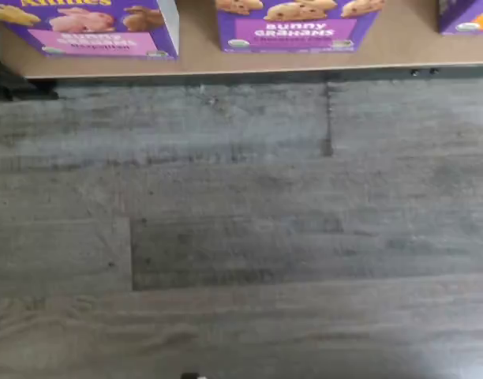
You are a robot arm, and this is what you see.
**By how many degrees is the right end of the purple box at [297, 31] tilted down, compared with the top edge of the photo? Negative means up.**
-1

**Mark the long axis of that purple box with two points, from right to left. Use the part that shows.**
[382, 30] and [216, 32]

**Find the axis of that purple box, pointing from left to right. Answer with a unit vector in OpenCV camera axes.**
[1.00, 0.00, -0.04]

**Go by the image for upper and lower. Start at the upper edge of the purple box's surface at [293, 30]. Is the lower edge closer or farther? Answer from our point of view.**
farther

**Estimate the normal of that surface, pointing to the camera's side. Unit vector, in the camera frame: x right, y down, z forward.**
[-0.01, 1.00, -0.07]

